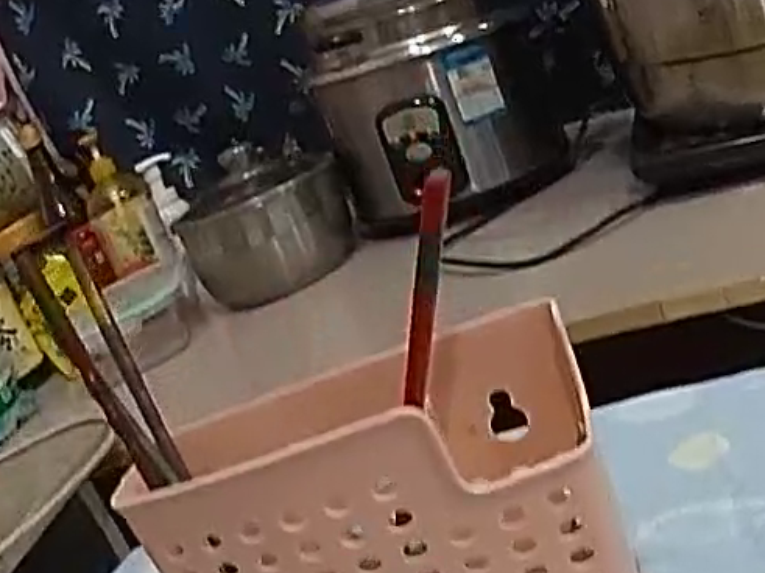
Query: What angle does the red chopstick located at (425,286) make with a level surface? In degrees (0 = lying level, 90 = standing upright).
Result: 63°.
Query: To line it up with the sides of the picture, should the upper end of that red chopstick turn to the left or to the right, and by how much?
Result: Turn it left by 6°.
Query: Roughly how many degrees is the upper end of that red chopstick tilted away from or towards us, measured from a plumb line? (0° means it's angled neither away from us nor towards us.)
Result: Towards by 11°.
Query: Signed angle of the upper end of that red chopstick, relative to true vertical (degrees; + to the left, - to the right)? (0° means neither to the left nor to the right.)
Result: -26
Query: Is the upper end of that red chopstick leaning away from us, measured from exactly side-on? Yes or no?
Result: No.
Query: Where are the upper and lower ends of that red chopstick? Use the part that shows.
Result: (438,166) and (414,406)
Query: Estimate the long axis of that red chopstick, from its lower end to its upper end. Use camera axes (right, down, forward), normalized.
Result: [0.06, -0.91, -0.41]
